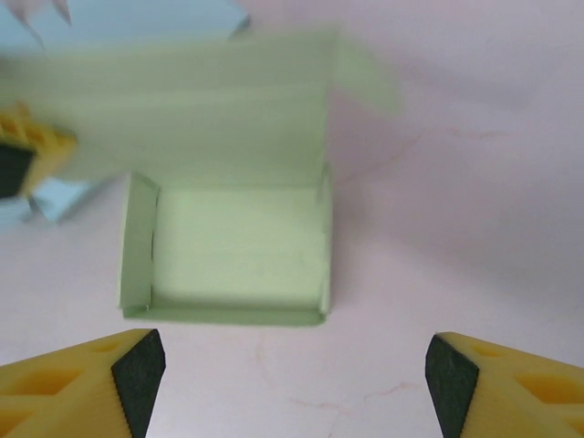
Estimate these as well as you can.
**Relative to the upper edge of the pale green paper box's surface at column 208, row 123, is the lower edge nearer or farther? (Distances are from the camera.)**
farther

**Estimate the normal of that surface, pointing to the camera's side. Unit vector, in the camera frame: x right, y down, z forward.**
x=0.01, y=0.98, z=-0.20

